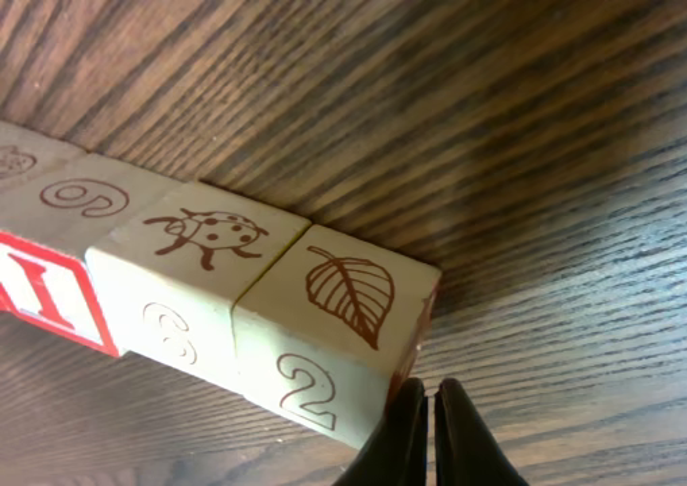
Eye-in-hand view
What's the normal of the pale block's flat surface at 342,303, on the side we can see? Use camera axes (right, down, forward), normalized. x=0.04, y=-0.74, z=-0.68
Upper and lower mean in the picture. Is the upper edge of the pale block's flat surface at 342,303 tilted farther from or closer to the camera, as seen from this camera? farther
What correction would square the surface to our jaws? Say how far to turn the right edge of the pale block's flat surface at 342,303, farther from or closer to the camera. turn it closer to the camera by 10°
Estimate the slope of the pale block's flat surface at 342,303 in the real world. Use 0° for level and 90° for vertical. 86°
